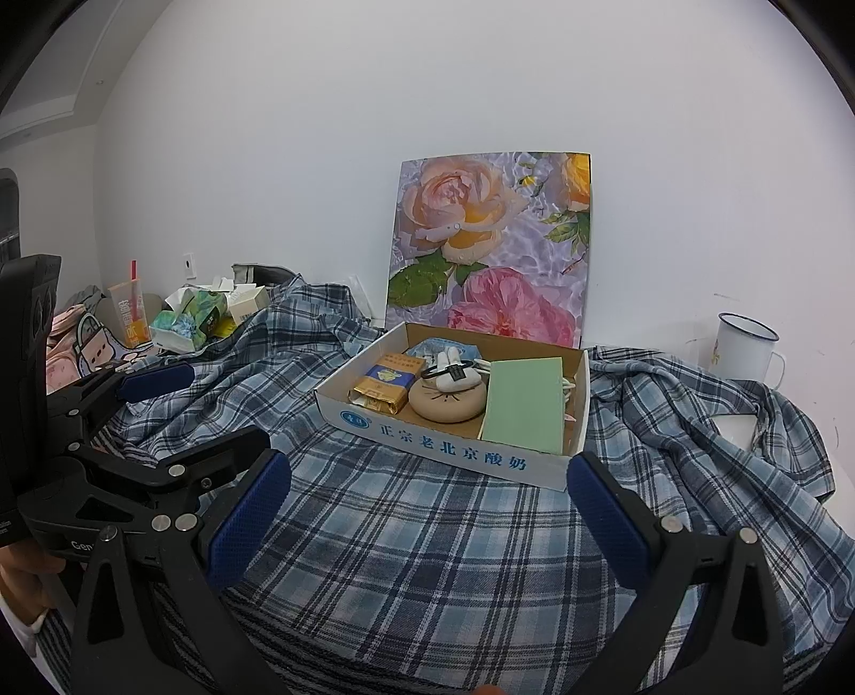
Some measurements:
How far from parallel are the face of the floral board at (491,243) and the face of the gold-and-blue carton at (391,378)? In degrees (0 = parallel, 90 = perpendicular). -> 67 degrees
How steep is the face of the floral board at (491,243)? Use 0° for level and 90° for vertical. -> 73 degrees
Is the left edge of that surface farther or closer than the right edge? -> Farther
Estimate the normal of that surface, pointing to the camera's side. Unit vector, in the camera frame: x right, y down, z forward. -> x=-0.46, y=0.08, z=-0.89
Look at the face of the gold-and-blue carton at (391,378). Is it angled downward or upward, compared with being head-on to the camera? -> Up
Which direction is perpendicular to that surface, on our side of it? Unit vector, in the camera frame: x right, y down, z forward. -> x=0.02, y=-0.85, z=-0.53
